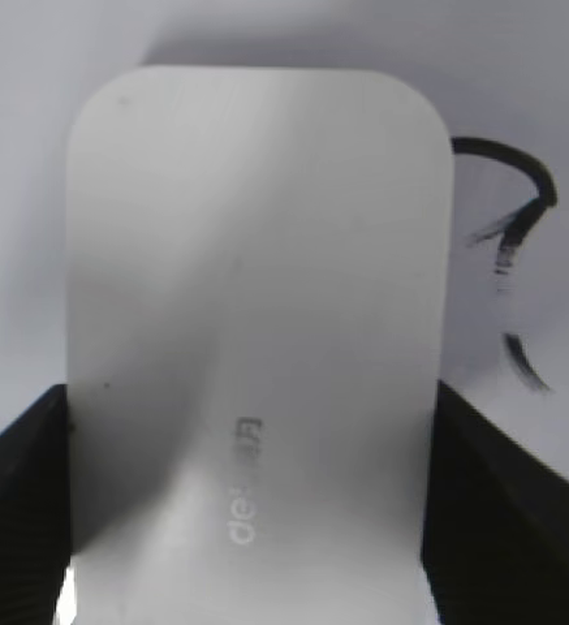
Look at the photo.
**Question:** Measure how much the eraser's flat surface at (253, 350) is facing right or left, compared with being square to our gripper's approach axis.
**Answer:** Left by 6°

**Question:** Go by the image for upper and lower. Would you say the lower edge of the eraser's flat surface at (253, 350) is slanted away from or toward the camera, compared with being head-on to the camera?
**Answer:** Away

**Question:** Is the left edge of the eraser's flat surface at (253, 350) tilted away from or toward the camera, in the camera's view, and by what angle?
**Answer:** Away by 4°

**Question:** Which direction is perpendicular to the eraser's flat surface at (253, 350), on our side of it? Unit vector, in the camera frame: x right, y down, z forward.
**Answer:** [-0.02, 0.15, -0.99]

